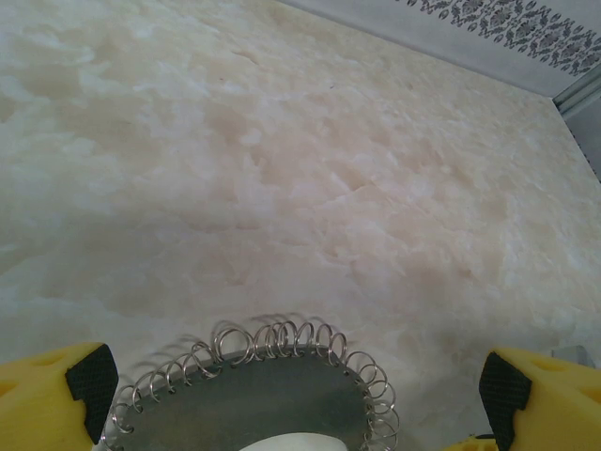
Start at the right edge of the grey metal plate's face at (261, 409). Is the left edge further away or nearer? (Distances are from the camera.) Nearer.
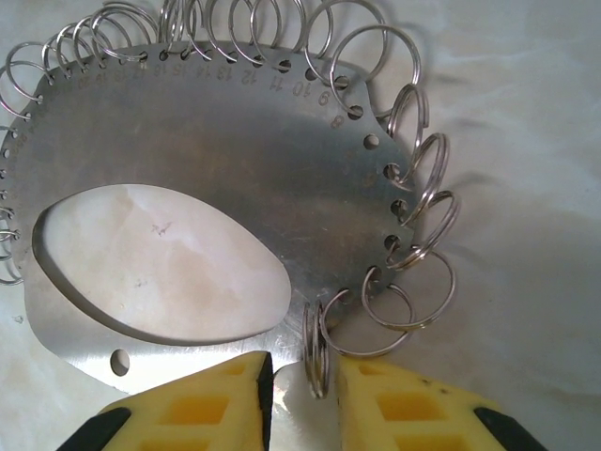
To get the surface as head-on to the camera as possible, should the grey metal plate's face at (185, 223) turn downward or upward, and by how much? Turn it 7° down.
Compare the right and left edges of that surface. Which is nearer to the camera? Right.
